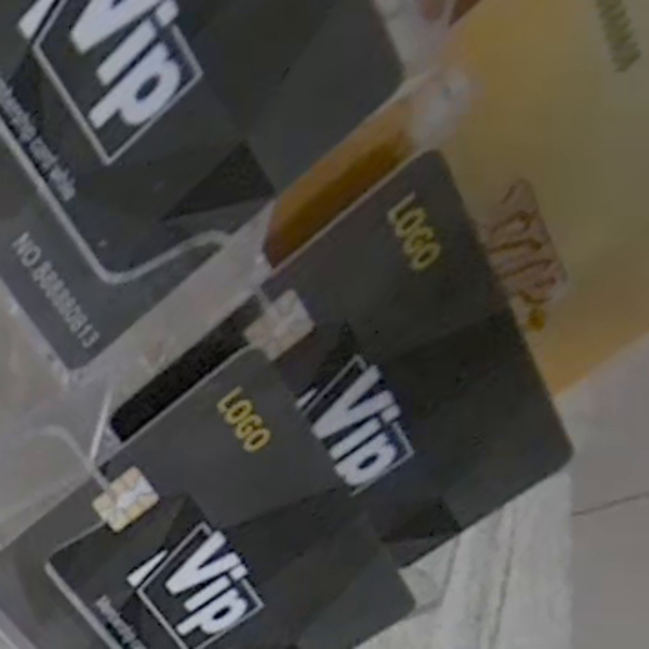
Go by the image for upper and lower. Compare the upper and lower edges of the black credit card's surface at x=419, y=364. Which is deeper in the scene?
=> lower
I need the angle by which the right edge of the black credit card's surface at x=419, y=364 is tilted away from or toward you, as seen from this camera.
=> away by 47 degrees
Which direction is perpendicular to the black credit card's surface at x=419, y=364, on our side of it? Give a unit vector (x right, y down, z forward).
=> x=0.68, y=0.19, z=-0.71
